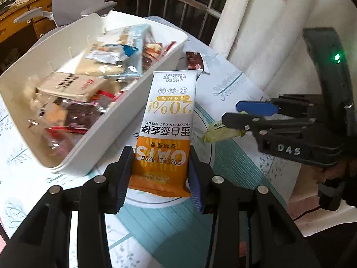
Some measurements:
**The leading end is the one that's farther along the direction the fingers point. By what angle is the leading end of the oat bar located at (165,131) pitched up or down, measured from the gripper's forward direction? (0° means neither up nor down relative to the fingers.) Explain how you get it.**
Ends: upper (175,66); lower (153,196)
Axis, lower to upper (right, down, forward): (0.12, -0.93, 0.35)
Fingers: (-0.14, -0.40, 0.90)
Result: 47 degrees up

